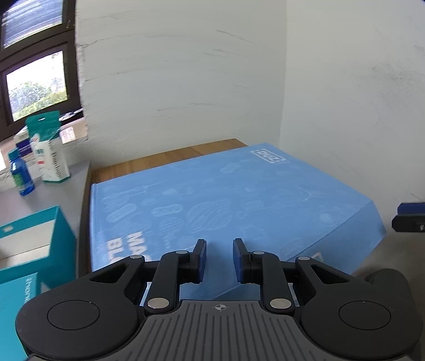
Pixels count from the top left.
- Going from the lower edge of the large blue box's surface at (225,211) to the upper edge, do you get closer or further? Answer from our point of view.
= Further.
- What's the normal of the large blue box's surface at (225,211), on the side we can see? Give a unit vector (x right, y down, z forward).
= x=-0.02, y=-0.87, z=-0.50
